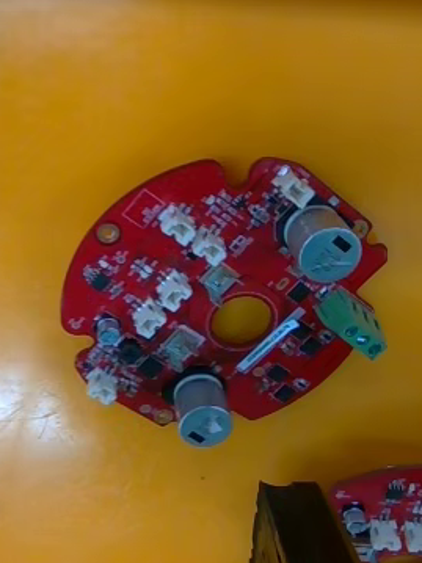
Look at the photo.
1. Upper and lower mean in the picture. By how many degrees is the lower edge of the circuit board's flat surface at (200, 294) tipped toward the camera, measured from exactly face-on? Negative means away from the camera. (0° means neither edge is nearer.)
-34
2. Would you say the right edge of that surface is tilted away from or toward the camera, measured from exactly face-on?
Away.
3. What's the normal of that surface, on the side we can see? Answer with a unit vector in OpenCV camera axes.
x=0.19, y=0.53, z=-0.83
